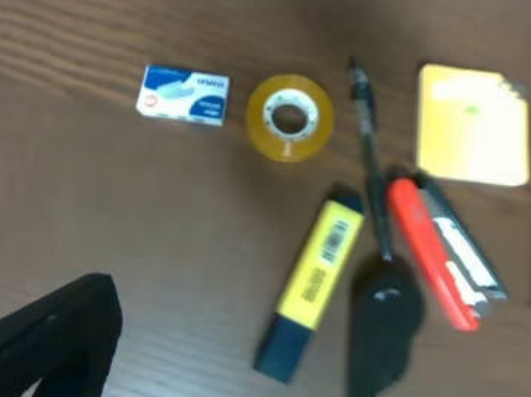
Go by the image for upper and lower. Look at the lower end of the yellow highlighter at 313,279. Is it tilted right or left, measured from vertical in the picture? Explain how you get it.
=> Ends: lower 269,375; upper 352,192
Result: Left.
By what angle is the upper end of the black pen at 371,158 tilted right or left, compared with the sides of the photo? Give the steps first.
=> Ends: upper 357,57; lower 385,261
Result: 8° left.
